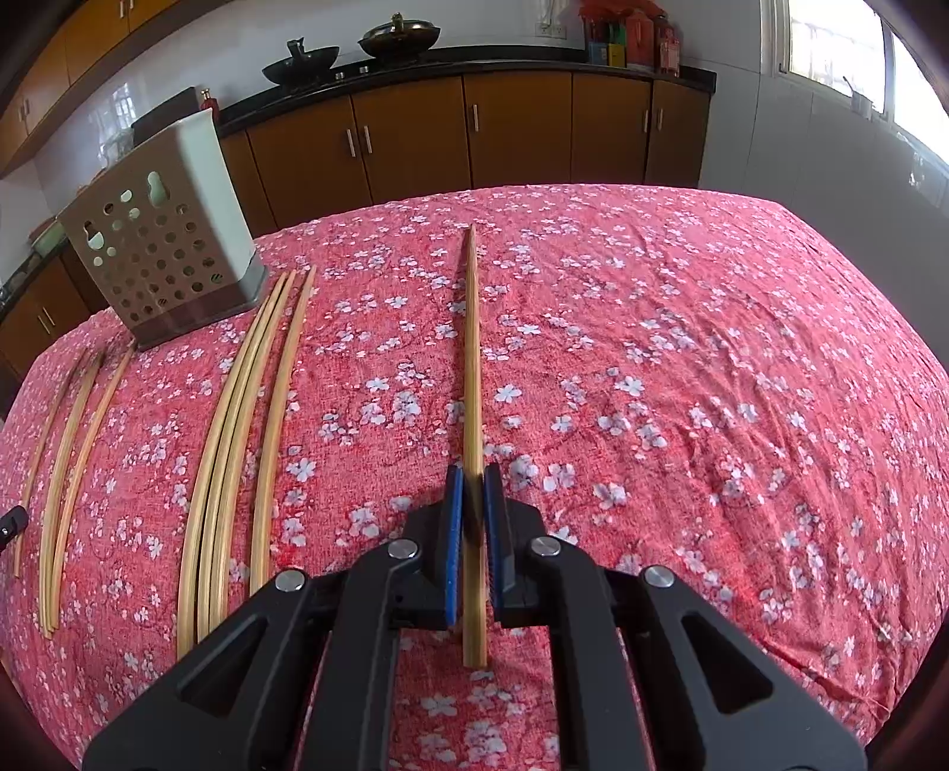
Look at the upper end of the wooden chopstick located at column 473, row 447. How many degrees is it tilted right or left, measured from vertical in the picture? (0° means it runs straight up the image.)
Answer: 0 degrees
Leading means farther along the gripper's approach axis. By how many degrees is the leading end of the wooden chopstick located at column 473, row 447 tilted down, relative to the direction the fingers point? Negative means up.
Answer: -34
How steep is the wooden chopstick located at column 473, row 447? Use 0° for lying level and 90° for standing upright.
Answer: 1 degree
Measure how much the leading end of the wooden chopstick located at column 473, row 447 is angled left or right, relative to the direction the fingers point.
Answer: 0 degrees
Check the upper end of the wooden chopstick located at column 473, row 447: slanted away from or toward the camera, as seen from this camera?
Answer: away
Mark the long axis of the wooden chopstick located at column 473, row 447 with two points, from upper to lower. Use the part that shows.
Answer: column 471, row 223 and column 475, row 668
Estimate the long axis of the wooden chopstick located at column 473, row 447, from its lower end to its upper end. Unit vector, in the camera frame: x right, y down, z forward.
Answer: [-0.01, -0.75, 0.66]
